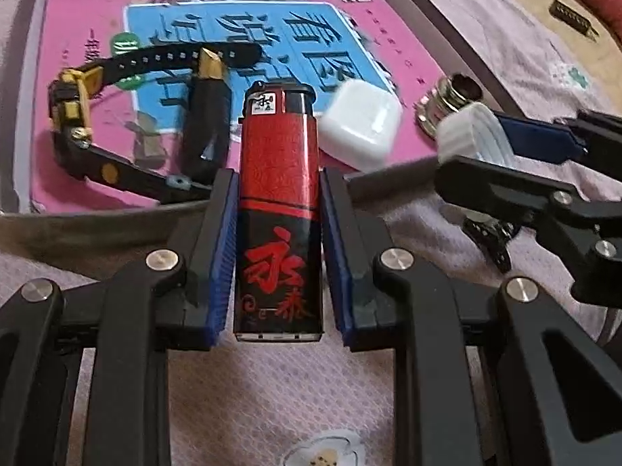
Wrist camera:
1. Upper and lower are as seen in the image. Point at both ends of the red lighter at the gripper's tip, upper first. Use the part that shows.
(278, 82) and (278, 342)
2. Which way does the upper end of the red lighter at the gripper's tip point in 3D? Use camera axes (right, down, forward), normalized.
[-0.03, -0.97, 0.23]
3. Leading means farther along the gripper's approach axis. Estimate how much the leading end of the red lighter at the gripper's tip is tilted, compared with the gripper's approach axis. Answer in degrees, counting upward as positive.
39
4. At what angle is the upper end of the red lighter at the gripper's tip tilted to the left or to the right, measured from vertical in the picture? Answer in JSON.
{"direction": "none", "degrees": 0}
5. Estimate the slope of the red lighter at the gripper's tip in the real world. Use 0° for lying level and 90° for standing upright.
10 degrees
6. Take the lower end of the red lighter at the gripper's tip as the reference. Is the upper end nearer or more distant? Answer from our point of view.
more distant
